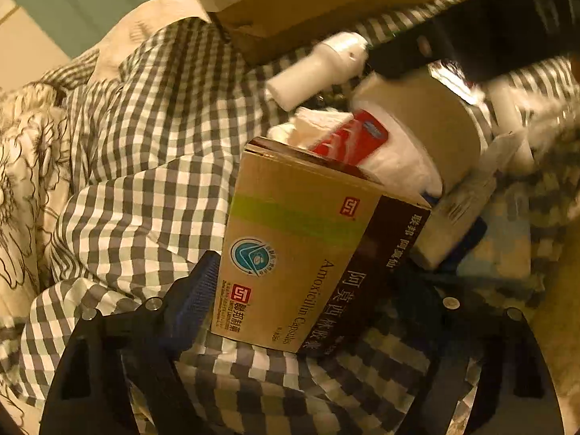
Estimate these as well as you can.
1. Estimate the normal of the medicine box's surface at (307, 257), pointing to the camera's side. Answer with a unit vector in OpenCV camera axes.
x=-0.02, y=0.45, z=-0.89
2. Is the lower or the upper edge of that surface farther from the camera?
the lower edge
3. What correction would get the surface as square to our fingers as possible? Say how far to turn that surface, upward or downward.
turn it 5° upward
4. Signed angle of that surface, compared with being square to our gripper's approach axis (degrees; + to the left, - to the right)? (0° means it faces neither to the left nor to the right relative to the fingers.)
-1
